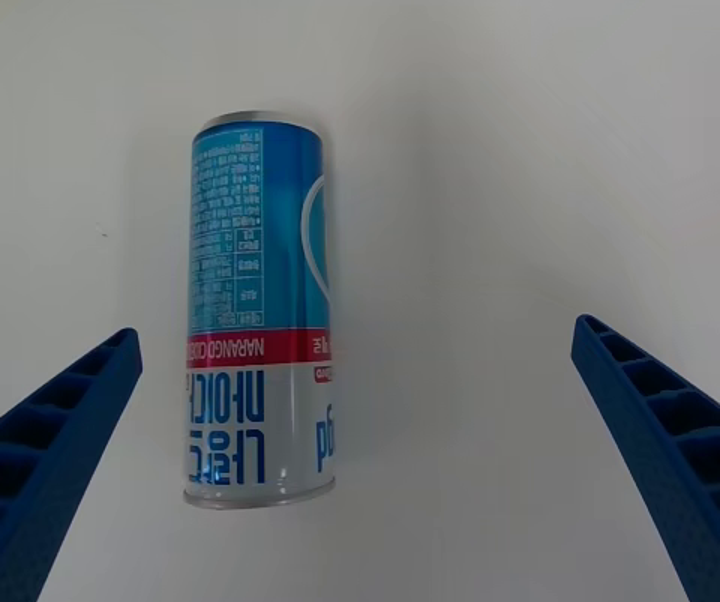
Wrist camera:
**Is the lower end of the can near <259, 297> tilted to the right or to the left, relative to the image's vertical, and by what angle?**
3° to the right.

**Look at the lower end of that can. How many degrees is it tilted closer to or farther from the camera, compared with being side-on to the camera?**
7° closer to the camera.

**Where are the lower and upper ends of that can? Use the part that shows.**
<271, 505> and <250, 111>

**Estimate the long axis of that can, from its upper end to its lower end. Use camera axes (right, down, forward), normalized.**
x=0.10, y=0.99, z=-0.09

